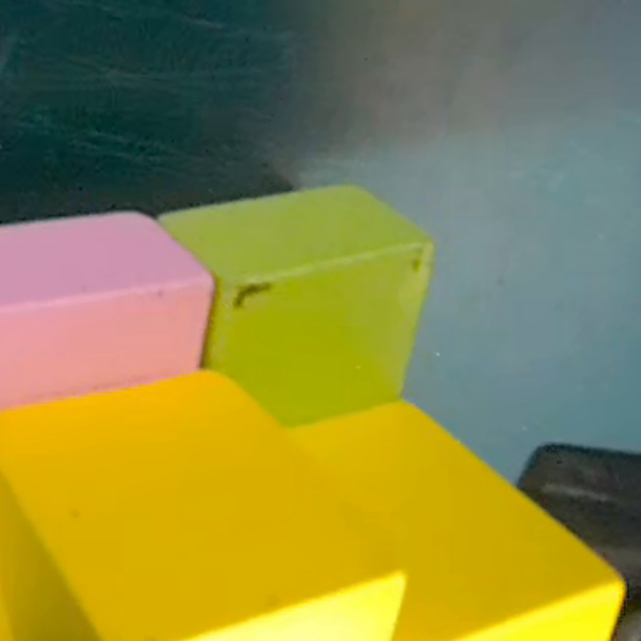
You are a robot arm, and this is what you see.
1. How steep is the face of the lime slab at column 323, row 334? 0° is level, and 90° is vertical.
7°.
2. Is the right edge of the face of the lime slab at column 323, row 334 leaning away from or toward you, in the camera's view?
Away.
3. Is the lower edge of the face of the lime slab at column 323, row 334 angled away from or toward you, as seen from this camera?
Away.
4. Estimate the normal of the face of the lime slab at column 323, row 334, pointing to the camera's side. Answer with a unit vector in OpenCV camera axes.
(0.65, 0.38, -0.66)
